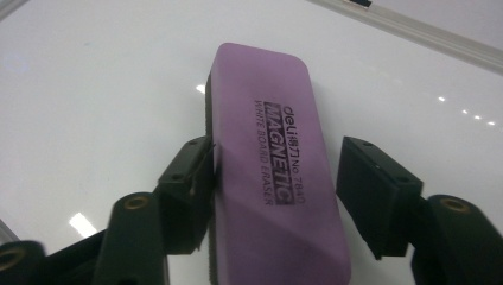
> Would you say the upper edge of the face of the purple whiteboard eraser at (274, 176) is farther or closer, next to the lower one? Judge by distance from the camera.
farther
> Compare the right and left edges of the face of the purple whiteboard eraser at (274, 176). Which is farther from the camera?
right
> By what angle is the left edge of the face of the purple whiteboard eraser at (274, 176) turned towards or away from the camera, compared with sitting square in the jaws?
9 degrees towards
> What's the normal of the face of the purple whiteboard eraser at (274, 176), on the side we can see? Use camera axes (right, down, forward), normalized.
(0.17, -0.47, -0.86)
